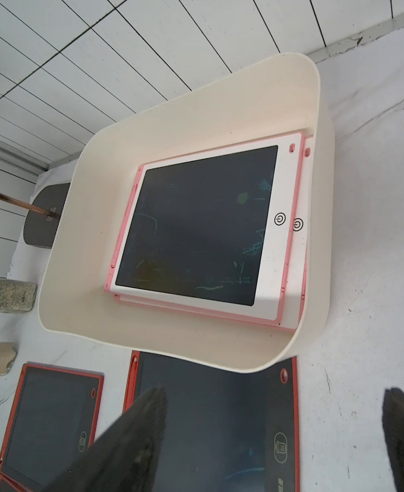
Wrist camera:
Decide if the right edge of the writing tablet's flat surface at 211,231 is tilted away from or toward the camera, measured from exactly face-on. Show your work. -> Normal (right, down, forward): (-0.67, -0.28, -0.68)
Result: toward
